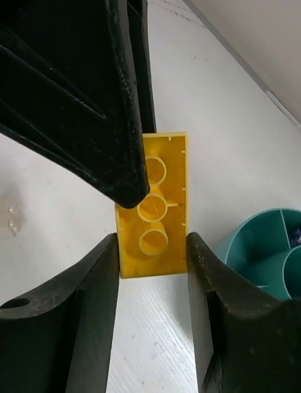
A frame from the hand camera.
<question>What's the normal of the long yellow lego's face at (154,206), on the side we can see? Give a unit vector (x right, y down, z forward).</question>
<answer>x=0.09, y=0.20, z=-0.97</answer>
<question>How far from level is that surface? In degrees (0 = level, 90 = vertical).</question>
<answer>34°</answer>
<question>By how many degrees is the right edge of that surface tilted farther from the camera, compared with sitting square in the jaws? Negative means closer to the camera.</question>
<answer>8</answer>
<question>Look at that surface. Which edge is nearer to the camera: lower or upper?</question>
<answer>upper</answer>
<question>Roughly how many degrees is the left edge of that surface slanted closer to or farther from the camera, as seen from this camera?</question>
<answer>6° closer</answer>
